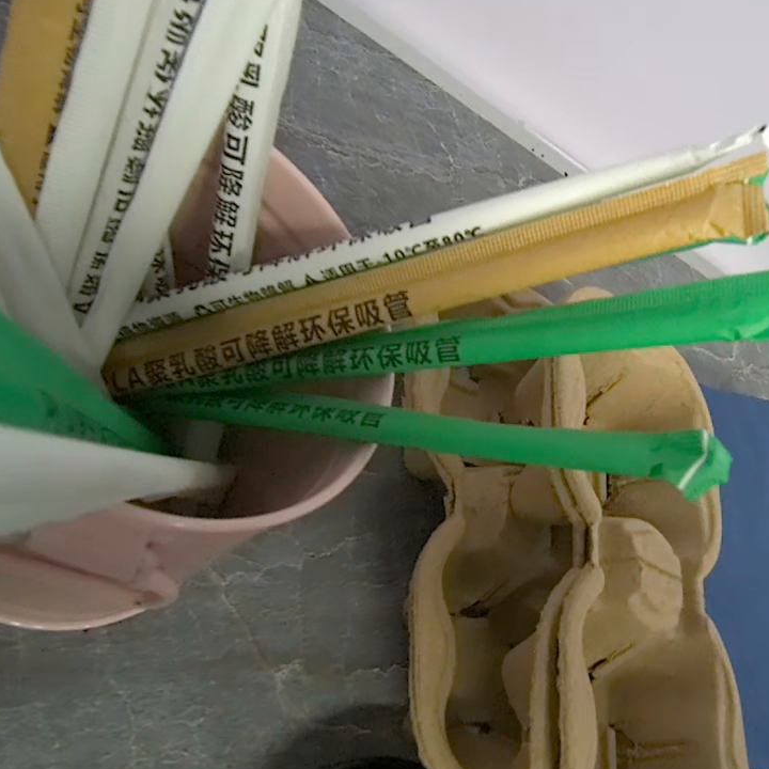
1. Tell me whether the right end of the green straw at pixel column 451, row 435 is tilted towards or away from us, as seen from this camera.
Towards us
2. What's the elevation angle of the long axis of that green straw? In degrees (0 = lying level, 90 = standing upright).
60 degrees
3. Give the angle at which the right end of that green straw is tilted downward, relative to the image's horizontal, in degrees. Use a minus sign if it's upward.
8
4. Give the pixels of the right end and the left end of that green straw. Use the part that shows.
column 729, row 473 and column 138, row 392
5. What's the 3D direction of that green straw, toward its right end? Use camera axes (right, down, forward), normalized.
x=0.77, y=0.06, z=-0.64
